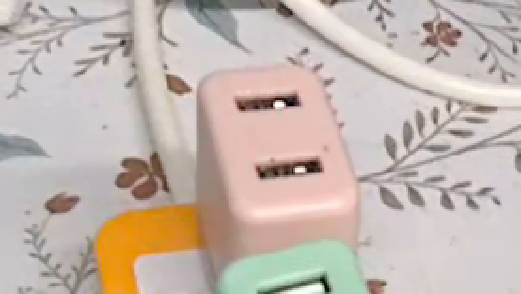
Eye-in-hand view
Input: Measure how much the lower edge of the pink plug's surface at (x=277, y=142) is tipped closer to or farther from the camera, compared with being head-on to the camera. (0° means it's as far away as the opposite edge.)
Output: 47 degrees closer to the camera
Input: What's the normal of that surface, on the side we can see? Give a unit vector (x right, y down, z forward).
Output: x=0.02, y=-0.73, z=-0.68
